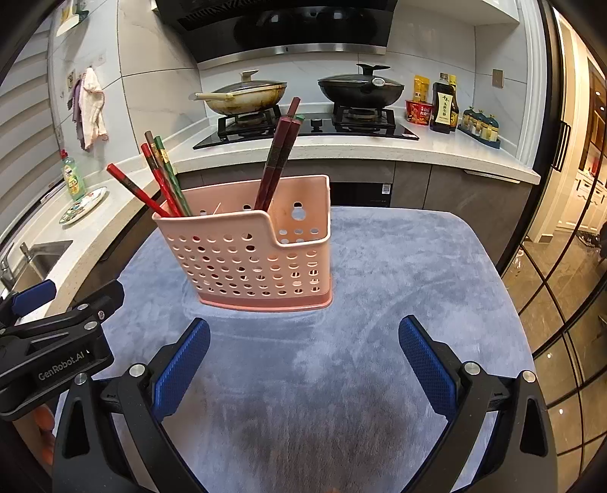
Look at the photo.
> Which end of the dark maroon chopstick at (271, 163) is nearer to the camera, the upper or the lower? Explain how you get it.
Ends: lower (257, 210); upper (286, 116)
Axis, upper to lower (right, down, forward): [-0.33, 0.66, 0.67]
Result: Upper.
